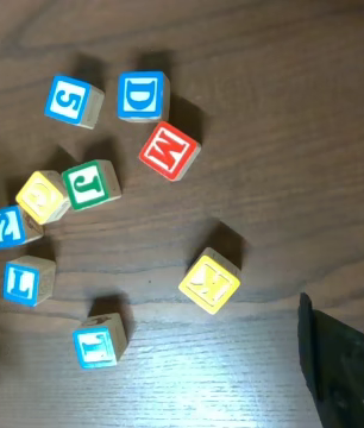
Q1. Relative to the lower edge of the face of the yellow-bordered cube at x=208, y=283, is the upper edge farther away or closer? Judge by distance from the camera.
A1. closer

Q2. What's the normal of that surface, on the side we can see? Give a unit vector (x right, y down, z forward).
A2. [-0.15, 0.10, -0.98]

